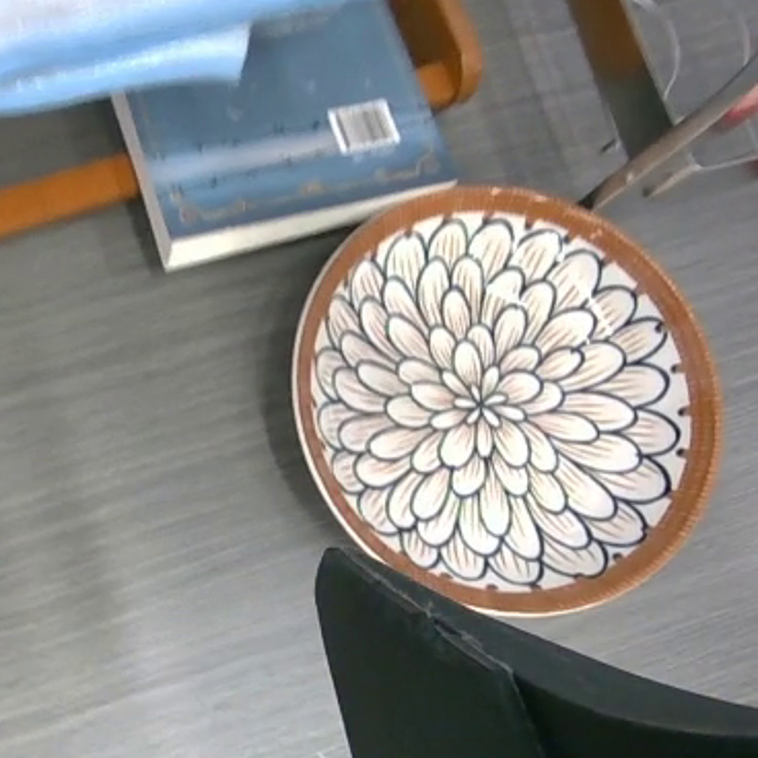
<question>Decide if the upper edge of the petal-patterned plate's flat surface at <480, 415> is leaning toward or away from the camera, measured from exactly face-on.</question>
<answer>away</answer>
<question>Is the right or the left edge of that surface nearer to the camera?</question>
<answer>left</answer>
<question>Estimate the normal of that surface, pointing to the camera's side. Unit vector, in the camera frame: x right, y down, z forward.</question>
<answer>x=0.36, y=-0.27, z=-0.89</answer>
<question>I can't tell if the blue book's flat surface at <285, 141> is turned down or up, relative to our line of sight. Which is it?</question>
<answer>up</answer>
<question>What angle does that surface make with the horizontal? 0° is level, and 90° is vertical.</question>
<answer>3°</answer>
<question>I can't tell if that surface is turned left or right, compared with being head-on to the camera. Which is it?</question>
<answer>right</answer>
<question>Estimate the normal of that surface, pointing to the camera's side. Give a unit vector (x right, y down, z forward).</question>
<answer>x=0.39, y=-0.29, z=-0.87</answer>
